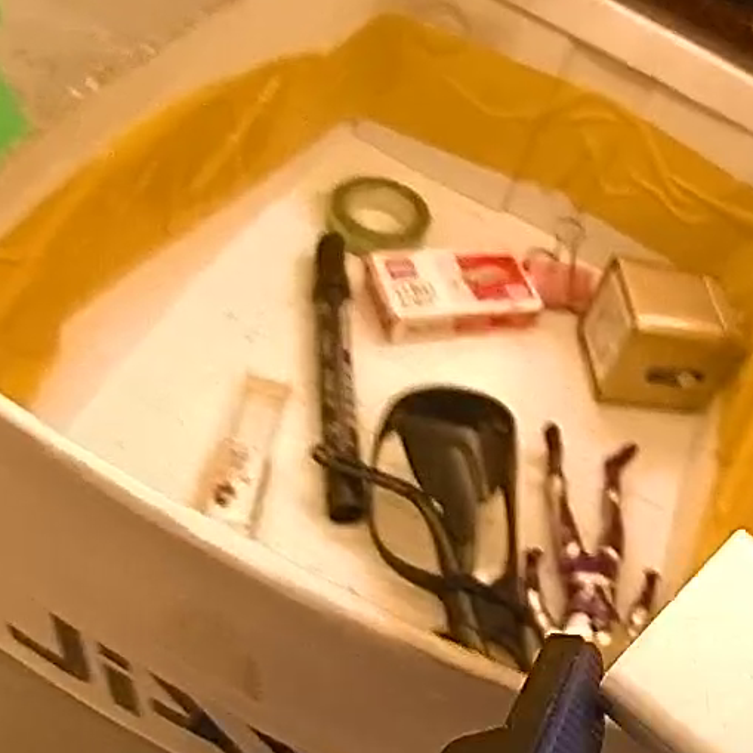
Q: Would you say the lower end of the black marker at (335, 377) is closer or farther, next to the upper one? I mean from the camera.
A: closer
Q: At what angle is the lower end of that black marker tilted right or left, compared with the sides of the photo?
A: right by 4°
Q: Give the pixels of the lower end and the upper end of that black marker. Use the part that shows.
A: (348, 523) and (329, 231)
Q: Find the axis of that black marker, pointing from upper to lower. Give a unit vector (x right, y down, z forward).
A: (0.08, 0.75, -0.66)
